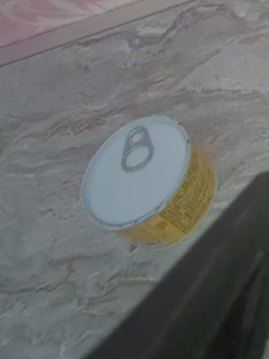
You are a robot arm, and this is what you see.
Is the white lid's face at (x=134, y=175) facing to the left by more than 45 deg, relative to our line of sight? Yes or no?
no
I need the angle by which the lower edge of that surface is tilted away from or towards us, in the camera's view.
24 deg towards us
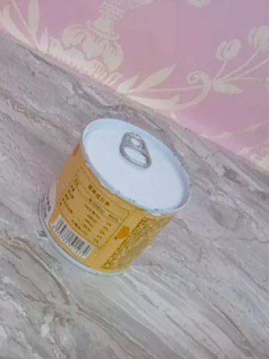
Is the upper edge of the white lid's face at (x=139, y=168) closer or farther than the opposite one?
farther
